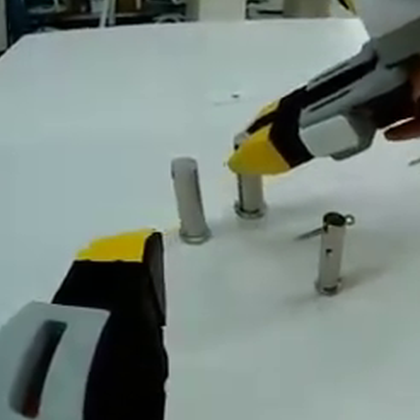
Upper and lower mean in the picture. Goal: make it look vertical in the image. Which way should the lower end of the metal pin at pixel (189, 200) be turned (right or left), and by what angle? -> turn it left by 10 degrees
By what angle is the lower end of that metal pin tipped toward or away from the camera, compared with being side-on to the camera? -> away from the camera by 37 degrees
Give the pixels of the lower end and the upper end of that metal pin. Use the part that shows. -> (197, 243) and (182, 157)
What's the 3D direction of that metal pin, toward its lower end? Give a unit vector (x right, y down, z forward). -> [0.10, 0.78, 0.62]
